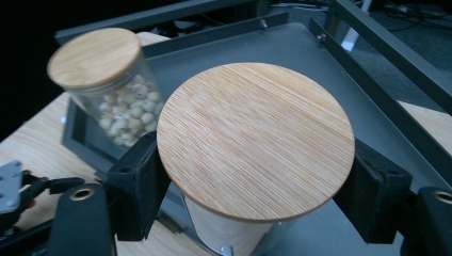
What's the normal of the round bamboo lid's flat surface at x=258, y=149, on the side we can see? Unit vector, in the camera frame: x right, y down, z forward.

[0.00, -0.56, -0.83]

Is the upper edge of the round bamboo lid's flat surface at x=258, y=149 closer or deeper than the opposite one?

deeper

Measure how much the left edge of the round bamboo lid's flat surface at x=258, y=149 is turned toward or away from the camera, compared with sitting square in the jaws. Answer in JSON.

{"direction": "away", "degrees": 1}

